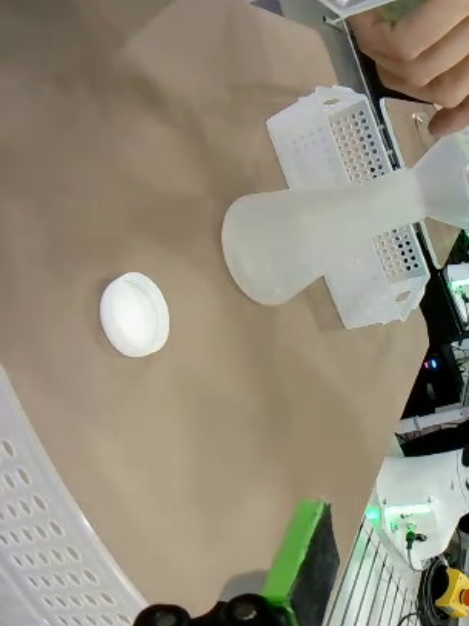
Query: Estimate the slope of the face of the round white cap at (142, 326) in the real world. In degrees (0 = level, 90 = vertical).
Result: 4 deg.
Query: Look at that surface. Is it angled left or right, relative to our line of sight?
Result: Right.
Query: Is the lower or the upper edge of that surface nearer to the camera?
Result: Lower.
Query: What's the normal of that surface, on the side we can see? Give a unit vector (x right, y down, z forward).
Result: x=0.77, y=-0.25, z=-0.59
